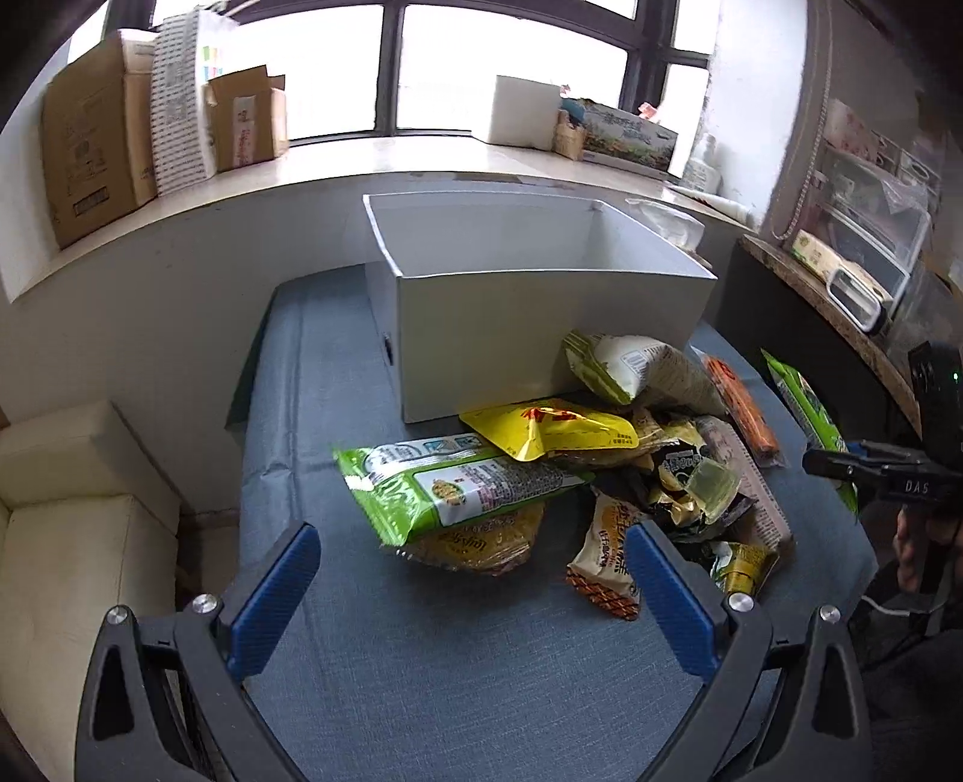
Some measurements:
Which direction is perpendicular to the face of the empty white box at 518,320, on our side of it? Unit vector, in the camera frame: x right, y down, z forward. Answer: x=0.35, y=0.68, z=-0.65
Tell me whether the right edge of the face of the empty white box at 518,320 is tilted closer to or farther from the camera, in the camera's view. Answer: Farther
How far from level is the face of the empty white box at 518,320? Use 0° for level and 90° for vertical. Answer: 90 degrees
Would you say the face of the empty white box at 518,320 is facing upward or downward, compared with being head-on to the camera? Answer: Down
